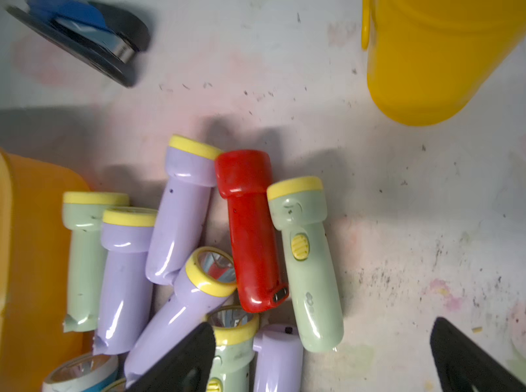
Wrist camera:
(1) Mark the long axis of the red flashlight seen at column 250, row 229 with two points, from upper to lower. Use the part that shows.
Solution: column 238, row 150 and column 263, row 311
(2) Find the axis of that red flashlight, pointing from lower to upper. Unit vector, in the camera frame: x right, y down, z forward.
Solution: [-0.16, -0.98, 0.11]
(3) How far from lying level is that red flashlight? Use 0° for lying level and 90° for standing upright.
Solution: 4 degrees
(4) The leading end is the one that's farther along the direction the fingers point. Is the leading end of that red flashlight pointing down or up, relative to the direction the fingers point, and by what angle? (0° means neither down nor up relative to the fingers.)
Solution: Up by 61 degrees
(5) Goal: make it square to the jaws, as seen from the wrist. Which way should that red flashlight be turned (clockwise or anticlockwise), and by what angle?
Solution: Turn it clockwise by 12 degrees
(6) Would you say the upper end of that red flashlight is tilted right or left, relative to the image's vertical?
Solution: Left
